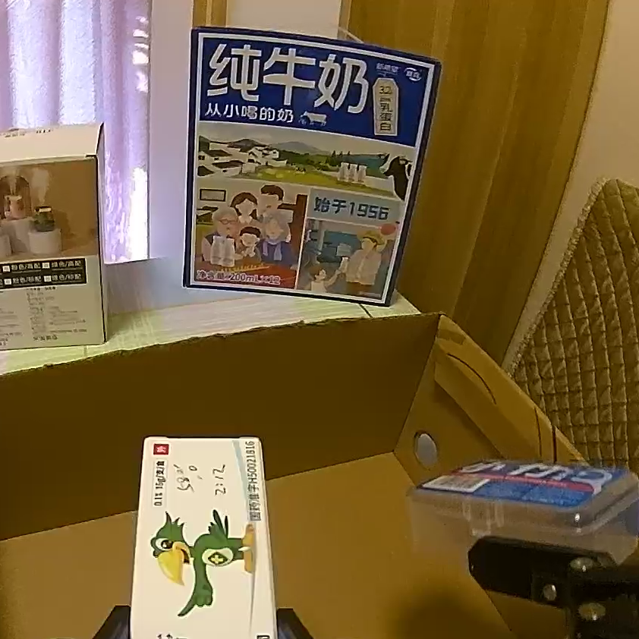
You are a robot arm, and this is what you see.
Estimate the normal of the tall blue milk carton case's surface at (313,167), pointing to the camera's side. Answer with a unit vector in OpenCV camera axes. x=0.09, y=0.52, z=-0.85
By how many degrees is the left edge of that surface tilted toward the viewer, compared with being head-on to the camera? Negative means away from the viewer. 6
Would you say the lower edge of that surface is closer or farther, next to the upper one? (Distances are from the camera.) Farther.
